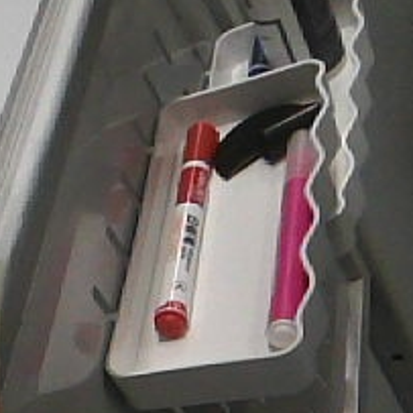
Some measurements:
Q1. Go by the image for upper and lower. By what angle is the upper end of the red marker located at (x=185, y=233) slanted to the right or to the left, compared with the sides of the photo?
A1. 8° right

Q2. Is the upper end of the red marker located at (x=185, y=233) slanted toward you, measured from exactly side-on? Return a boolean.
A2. false

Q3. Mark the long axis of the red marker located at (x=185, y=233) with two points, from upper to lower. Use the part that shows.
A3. (x=201, y=122) and (x=171, y=339)

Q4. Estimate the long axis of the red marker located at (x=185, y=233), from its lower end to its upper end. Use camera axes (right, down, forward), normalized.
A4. x=0.05, y=-0.65, z=0.76

